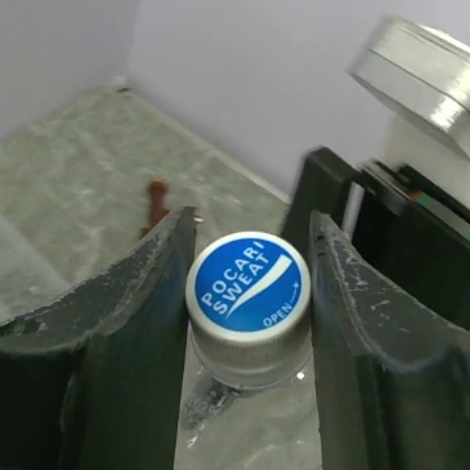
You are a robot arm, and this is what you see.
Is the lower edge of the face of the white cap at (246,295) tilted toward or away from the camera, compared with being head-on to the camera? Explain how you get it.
Normal (right, down, forward): (-0.09, -0.54, -0.84)
Result: Toward.

